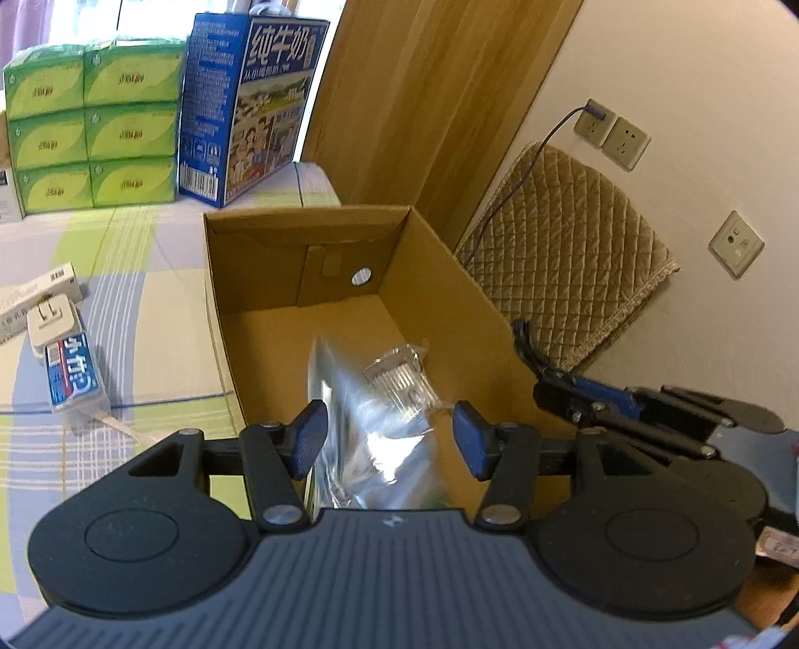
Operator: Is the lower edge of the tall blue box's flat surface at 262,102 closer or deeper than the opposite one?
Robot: deeper
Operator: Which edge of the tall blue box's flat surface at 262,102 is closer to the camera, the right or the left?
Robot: the left edge
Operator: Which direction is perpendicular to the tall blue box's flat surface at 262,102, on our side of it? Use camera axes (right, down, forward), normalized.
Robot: [0.91, 0.42, 0.05]
